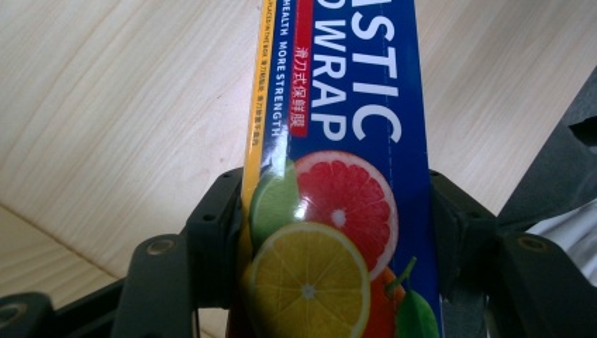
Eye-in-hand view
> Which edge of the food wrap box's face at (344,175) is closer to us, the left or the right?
left
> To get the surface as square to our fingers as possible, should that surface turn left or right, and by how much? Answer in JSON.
{"turn": "left", "degrees": 7}
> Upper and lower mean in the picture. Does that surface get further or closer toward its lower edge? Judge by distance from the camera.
closer
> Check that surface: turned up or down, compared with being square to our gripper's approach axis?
up
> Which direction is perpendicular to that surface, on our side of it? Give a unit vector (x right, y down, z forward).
(0.10, -0.32, -0.94)
